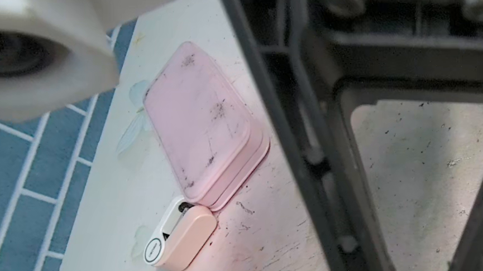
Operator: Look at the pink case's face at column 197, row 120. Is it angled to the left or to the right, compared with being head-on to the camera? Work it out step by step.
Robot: Normal (right, down, forward): [-0.73, -0.45, -0.52]
Result: to the left
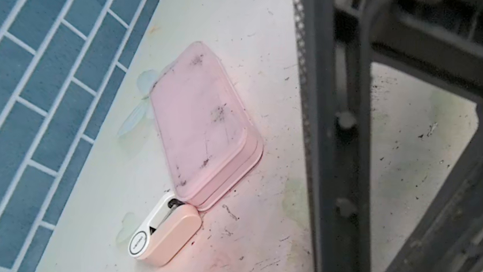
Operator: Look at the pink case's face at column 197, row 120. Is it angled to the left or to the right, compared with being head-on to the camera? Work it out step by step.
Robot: Normal (right, down, forward): [-0.65, -0.50, -0.57]
Result: to the left
